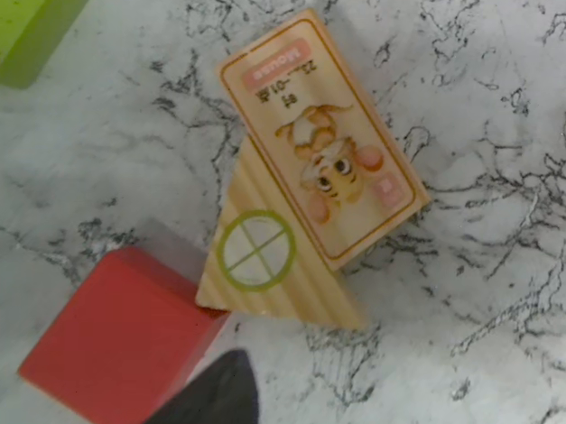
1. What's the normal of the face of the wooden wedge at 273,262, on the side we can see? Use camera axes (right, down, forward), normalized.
(-0.23, 0.02, -0.97)
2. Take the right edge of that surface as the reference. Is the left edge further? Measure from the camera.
Yes.
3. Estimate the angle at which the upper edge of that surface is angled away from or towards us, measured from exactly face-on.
5 degrees towards.
